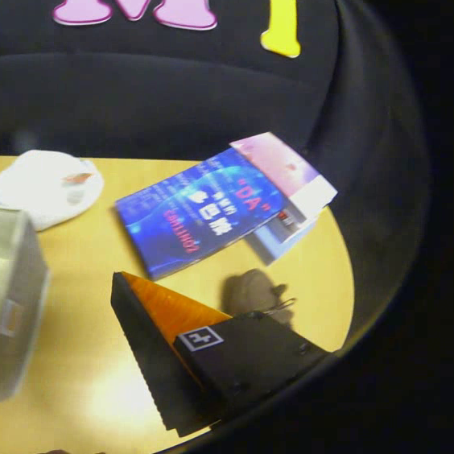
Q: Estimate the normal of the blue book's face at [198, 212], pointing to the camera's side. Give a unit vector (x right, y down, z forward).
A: (0.18, -0.46, -0.87)
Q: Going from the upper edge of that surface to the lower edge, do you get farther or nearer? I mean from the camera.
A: Nearer.
